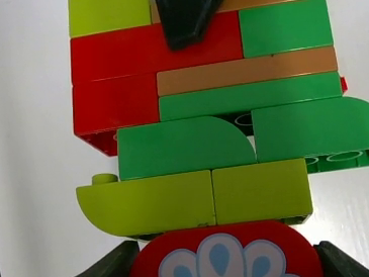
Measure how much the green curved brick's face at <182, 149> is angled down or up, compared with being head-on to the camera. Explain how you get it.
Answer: Normal (right, down, forward): [-0.18, -0.37, -0.91]
Result: up by 21 degrees
